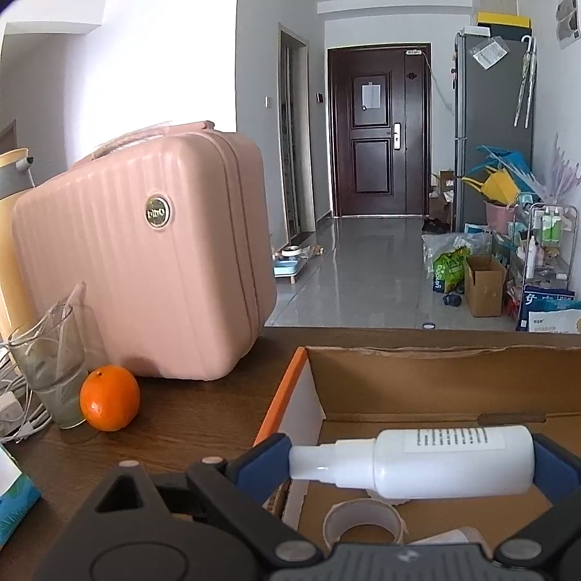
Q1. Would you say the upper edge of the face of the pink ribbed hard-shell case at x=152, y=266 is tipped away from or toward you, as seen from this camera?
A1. toward me

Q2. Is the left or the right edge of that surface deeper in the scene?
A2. the left edge

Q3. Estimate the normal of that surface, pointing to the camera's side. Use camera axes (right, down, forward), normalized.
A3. [-0.25, 0.41, -0.88]

